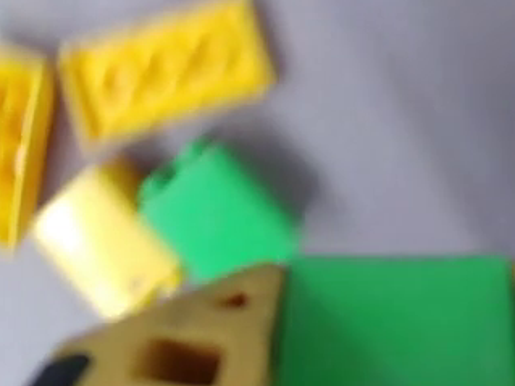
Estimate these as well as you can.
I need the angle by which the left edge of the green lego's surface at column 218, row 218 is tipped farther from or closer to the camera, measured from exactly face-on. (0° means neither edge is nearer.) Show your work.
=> Normal (right, down, forward): x=-0.05, y=0.19, z=-0.98
Result: 6° farther
